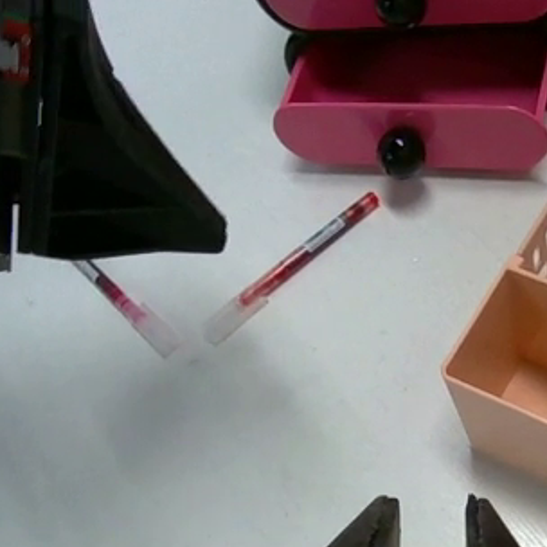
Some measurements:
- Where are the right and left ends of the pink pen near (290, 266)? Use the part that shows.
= (376, 195) and (205, 338)
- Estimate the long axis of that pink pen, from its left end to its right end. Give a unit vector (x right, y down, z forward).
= (0.76, -0.65, 0.05)
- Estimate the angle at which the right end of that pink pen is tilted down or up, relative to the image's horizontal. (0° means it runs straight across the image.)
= 40° up
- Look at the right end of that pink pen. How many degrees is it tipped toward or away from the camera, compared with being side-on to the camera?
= 4° away
